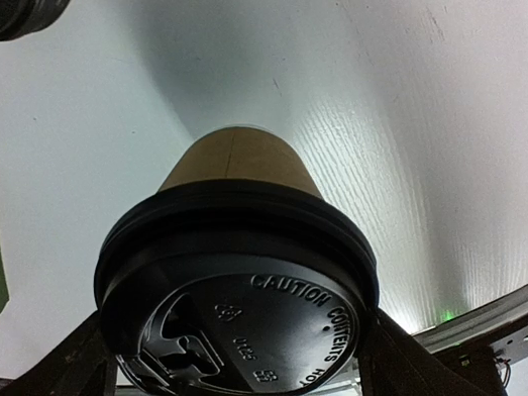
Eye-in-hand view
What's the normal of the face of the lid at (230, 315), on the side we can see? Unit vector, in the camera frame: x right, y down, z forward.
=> (0.07, 0.40, -0.91)
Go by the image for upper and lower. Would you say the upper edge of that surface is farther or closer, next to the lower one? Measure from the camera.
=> closer
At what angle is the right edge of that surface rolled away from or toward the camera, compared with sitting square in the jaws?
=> 0°
